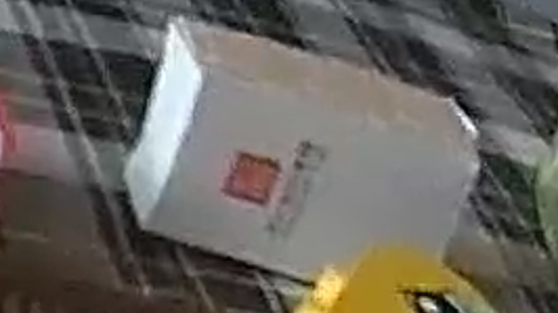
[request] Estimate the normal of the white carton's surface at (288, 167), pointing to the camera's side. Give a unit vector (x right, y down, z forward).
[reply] (0.26, 0.46, -0.85)
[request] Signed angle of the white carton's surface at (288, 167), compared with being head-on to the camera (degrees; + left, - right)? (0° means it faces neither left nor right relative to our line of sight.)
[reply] -17
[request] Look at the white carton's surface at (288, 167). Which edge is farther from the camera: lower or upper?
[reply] Lower.
